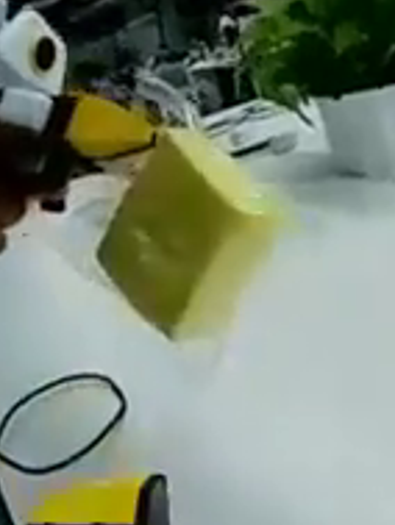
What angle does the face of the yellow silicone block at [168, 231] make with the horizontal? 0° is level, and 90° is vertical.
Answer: 58 degrees
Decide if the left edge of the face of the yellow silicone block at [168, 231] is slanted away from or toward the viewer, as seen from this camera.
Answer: Away
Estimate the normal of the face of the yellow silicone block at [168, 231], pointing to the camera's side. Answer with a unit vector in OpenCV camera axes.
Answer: [-0.63, -0.07, -0.78]
